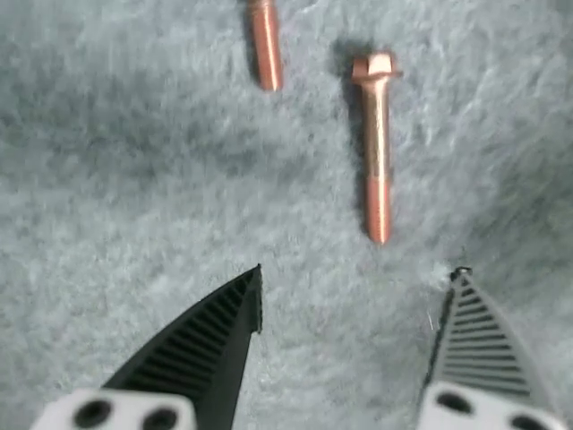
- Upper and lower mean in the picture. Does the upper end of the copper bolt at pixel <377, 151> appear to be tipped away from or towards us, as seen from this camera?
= Towards us
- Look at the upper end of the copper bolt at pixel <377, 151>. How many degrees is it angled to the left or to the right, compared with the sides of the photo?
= 2 deg to the left
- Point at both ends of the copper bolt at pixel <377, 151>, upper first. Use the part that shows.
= <374, 53> and <380, 243>
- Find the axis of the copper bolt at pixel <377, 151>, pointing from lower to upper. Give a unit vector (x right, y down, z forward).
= [-0.13, -0.90, -0.42]
